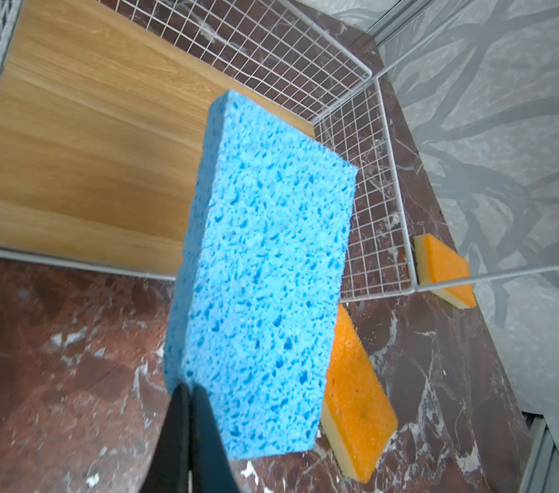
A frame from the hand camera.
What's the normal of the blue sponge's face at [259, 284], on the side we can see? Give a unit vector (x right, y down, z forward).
[0.69, -0.01, -0.72]
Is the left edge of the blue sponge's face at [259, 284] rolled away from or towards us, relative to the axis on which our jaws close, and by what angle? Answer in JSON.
{"direction": "towards", "degrees": 26}
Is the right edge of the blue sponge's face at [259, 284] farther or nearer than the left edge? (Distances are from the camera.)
Farther
